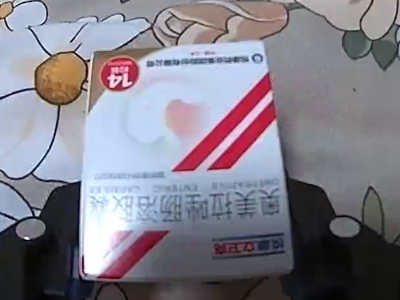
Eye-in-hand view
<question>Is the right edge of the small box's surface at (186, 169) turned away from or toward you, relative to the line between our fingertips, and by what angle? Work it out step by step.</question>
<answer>Normal (right, down, forward): x=0.00, y=-0.30, z=-0.95
Line between the fingertips: x=1.00, y=0.00, z=0.05
Result: toward by 3°</answer>
